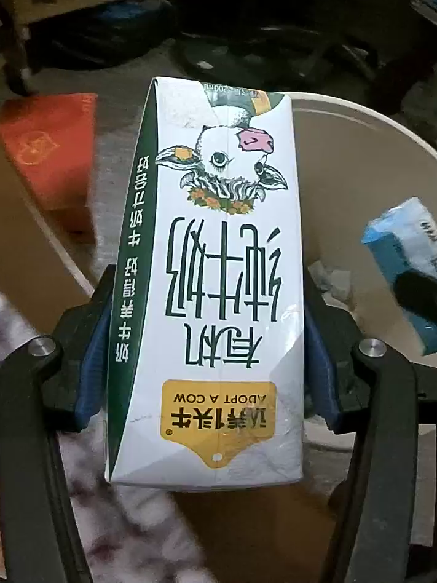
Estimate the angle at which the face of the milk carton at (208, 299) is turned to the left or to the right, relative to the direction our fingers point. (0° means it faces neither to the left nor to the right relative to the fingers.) right by 9 degrees
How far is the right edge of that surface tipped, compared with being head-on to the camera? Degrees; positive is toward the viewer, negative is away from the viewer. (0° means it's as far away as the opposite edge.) -8
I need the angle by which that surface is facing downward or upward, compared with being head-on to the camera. up by 9 degrees
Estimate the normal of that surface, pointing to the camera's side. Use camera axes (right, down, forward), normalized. [0.17, -0.17, -0.97]
